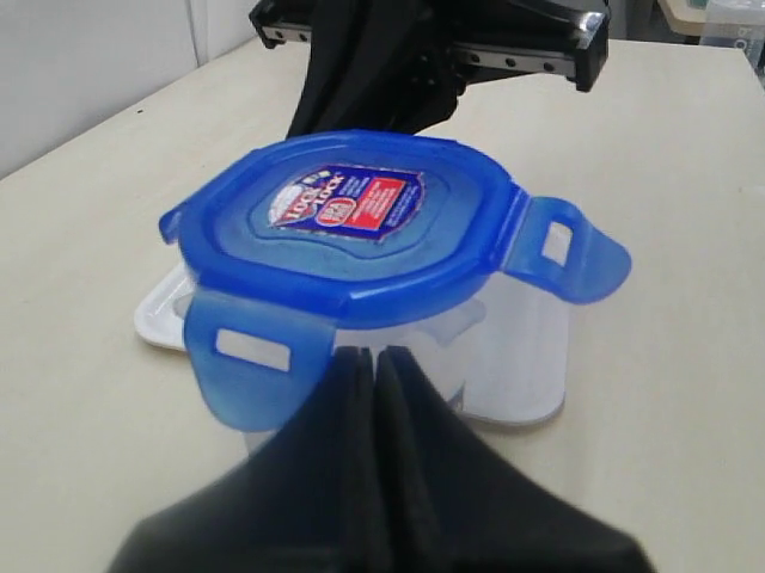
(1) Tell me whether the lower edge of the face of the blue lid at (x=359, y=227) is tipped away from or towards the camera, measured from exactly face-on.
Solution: towards
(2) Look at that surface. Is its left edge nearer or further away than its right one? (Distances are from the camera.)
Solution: further away
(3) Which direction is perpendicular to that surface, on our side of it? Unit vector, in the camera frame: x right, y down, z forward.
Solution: [-0.07, -0.76, -0.64]
